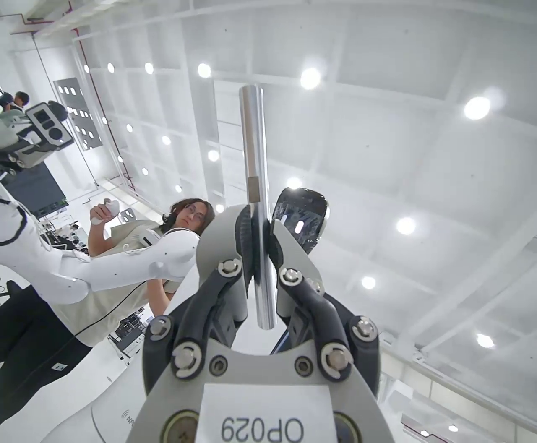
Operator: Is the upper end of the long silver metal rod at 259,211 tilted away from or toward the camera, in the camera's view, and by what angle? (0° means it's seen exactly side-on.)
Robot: Toward the camera by 7°.
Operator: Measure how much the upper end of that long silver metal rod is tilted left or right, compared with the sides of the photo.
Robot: Left by 5°.
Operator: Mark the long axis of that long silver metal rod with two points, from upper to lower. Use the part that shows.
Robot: 249,85 and 268,329
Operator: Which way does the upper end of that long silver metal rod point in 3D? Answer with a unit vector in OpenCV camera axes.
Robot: x=-0.07, y=-0.99, z=-0.14
